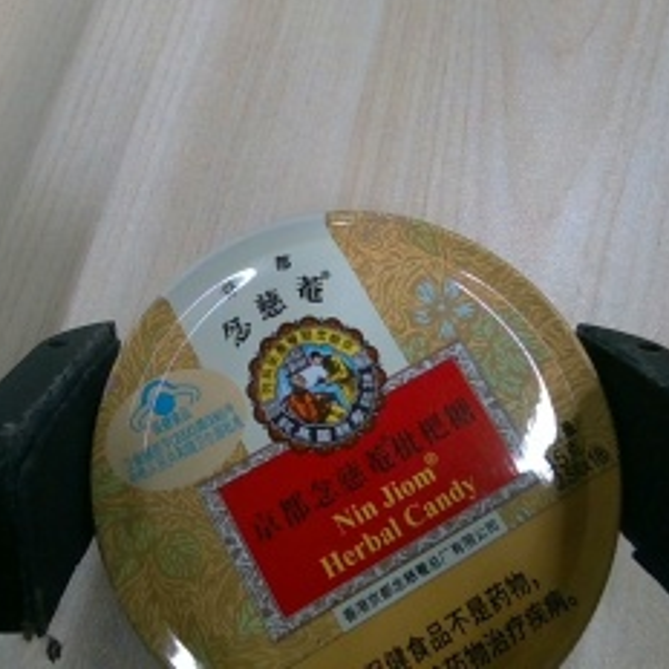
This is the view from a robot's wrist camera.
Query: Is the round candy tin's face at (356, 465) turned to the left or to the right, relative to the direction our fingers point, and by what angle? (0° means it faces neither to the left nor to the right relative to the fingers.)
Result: To the right by 1 degree.
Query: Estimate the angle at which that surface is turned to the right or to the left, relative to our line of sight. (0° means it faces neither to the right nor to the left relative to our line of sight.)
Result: To the right by 7 degrees.
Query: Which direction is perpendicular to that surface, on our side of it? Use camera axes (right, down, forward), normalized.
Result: x=0.08, y=-0.22, z=-0.97
